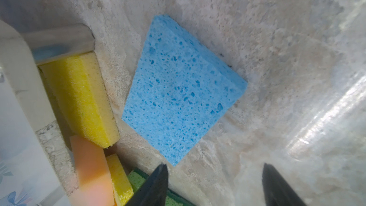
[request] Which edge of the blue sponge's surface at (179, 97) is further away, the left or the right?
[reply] Left.
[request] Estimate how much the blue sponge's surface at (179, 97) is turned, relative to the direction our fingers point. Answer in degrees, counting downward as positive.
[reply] 1
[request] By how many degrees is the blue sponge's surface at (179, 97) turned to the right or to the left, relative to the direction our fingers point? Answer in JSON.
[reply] {"direction": "left", "degrees": 23}
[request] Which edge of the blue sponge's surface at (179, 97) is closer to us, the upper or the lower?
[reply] Upper.
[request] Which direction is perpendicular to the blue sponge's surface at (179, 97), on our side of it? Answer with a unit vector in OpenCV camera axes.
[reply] [-0.53, 0.52, -0.67]
